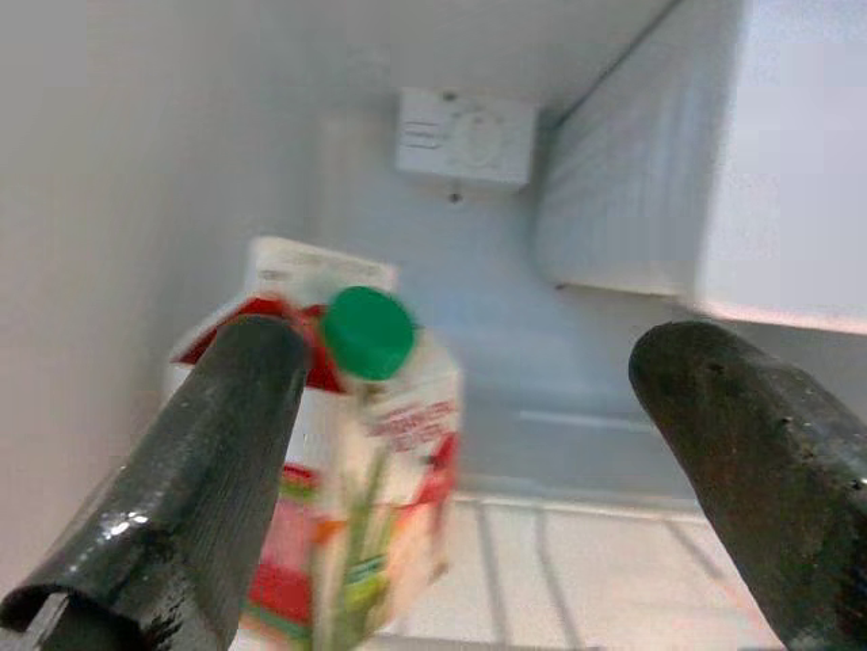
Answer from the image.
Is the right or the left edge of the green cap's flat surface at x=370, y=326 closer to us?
Left
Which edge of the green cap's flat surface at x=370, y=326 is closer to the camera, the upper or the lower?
Lower
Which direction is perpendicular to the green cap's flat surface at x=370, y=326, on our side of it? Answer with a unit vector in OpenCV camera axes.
x=0.47, y=-0.63, z=-0.62
